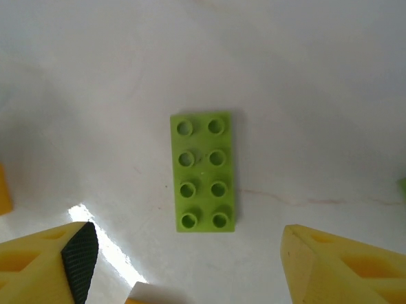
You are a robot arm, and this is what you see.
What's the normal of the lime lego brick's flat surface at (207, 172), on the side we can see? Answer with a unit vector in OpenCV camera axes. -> x=-0.08, y=0.04, z=-1.00
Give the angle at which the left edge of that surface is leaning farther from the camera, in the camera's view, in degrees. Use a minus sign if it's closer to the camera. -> 3
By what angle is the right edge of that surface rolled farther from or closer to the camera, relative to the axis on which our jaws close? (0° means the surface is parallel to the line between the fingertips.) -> Closer by 8 degrees
